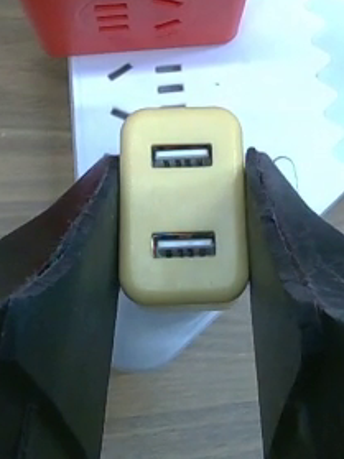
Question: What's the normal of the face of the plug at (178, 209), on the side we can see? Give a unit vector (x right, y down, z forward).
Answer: x=0.02, y=-0.14, z=-0.99

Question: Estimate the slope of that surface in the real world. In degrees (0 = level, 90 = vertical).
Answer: 13 degrees

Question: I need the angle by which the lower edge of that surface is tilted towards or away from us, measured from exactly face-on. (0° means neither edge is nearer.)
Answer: towards by 10 degrees

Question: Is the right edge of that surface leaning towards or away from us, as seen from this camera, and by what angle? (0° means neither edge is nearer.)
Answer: away by 2 degrees

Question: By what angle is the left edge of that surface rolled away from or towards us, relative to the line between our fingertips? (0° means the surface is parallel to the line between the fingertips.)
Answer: towards by 5 degrees

